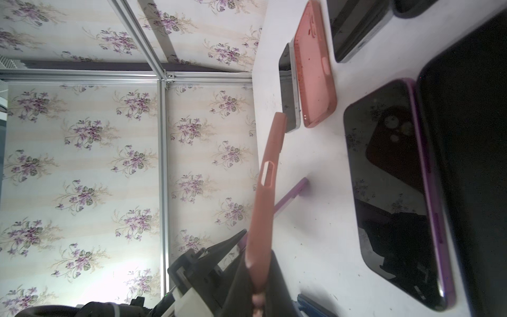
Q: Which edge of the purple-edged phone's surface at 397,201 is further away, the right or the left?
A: left
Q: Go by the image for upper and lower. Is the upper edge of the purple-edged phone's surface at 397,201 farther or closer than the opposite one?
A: closer
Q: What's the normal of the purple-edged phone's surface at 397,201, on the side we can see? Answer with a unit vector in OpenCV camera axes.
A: [-0.98, 0.08, -0.16]
